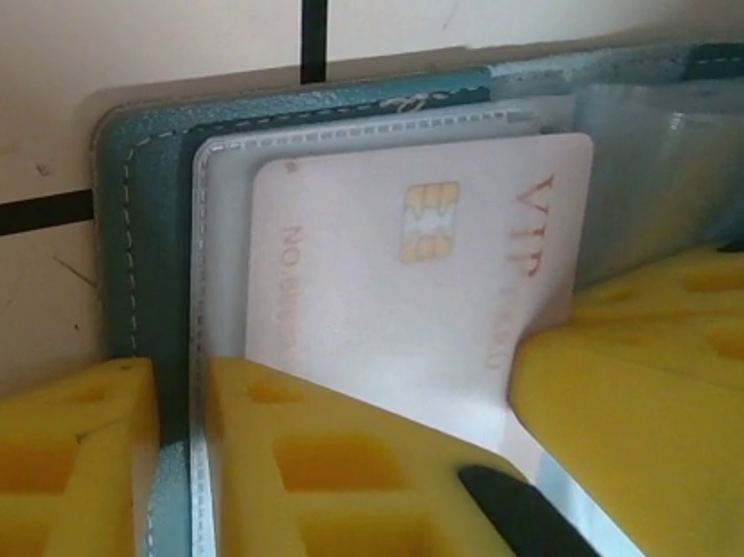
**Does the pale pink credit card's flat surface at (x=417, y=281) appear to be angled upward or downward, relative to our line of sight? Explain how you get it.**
Normal (right, down, forward): x=0.52, y=0.41, z=-0.75
Result: Down.

